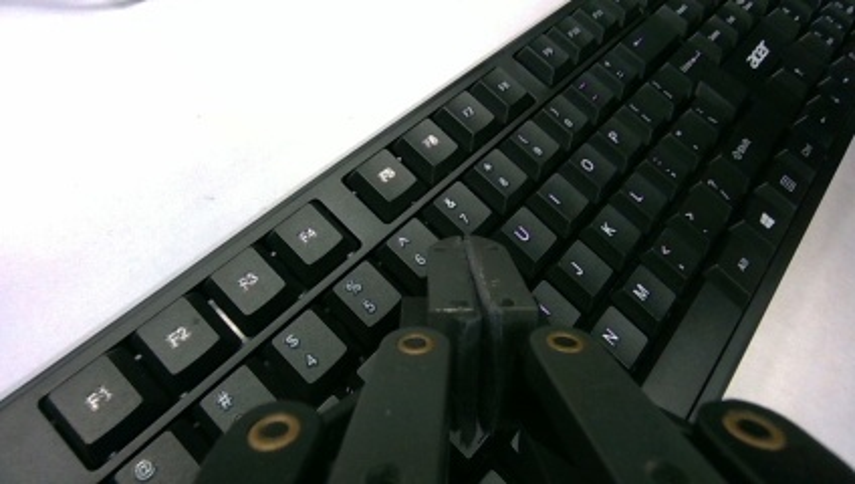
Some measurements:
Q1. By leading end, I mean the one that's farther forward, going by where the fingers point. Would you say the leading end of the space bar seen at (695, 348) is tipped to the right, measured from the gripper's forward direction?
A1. yep

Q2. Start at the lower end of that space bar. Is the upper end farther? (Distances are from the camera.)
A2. yep

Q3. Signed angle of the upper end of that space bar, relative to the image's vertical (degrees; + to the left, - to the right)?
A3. -30

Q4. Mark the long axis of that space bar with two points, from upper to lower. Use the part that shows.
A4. (729, 289) and (661, 406)

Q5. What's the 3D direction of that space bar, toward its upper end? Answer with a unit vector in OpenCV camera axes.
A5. [0.67, -0.61, 0.42]

